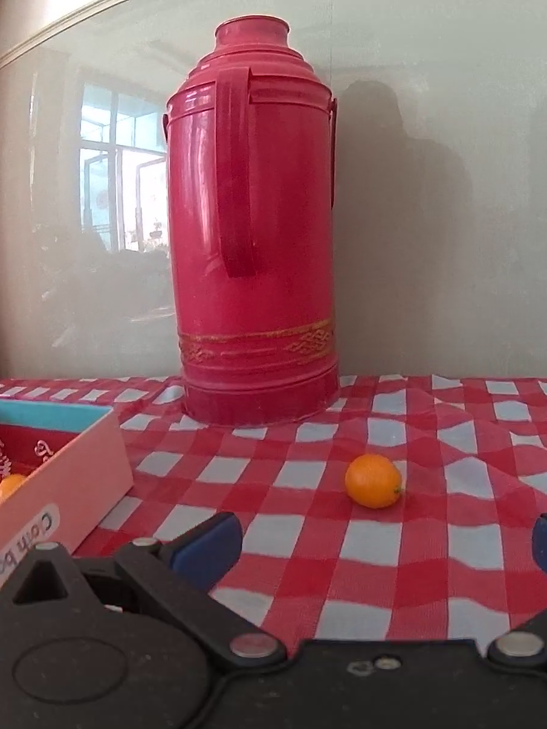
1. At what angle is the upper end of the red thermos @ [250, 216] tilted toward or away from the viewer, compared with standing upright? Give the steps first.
Ends: upper [258, 14]; lower [264, 423]
Axis, lower to upper (right, down, forward): x=-0.07, y=-0.93, z=-0.37
Up: x=-0.10, y=-0.95, z=-0.30
Result: Toward the viewer by 4°.
